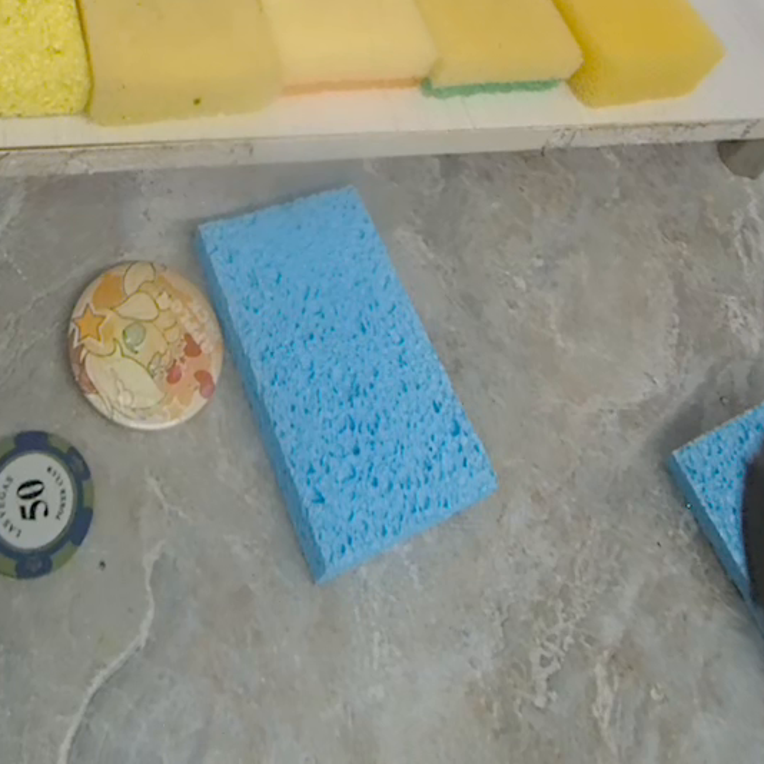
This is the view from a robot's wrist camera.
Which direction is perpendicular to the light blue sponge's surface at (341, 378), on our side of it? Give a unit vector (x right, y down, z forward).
(0.38, -0.39, -0.84)
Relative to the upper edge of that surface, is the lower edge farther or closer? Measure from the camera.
Closer.
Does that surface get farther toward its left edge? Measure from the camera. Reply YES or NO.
NO
